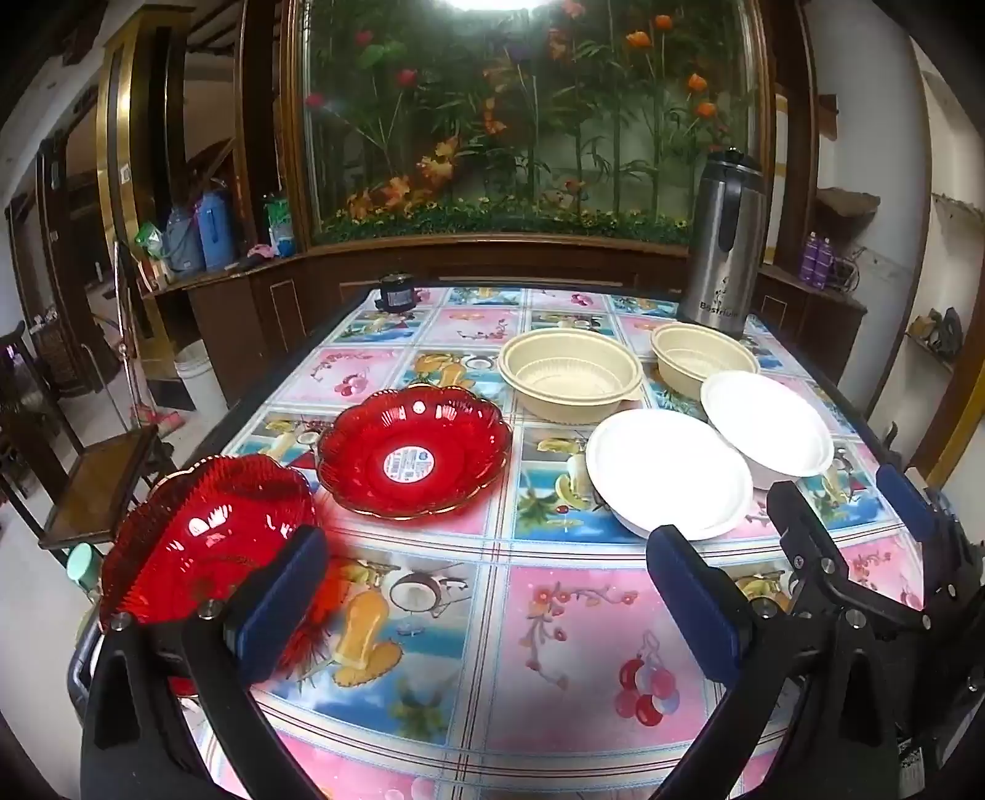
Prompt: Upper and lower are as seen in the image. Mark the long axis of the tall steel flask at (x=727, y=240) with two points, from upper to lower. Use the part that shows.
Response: (x=737, y=149) and (x=709, y=330)

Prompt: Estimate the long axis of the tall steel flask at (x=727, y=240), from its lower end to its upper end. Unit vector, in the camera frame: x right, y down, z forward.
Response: [-0.01, -0.82, -0.57]

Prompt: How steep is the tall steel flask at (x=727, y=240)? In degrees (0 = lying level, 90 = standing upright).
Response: 87 deg

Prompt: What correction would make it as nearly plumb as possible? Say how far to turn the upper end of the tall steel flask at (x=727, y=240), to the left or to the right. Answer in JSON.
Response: {"turn": "right", "degrees": 3}

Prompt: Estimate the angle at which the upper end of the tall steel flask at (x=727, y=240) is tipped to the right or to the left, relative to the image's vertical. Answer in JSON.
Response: {"direction": "right", "degrees": 9}

